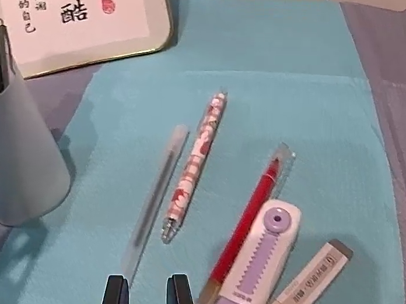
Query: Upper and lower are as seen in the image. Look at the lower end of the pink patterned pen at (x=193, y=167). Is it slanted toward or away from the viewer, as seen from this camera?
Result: toward the viewer
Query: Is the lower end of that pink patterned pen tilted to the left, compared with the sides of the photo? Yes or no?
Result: yes
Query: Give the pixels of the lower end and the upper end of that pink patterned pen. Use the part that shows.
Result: (x=164, y=243) and (x=221, y=91)
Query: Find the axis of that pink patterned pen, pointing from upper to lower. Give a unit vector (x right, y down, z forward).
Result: x=-0.26, y=0.71, z=-0.65
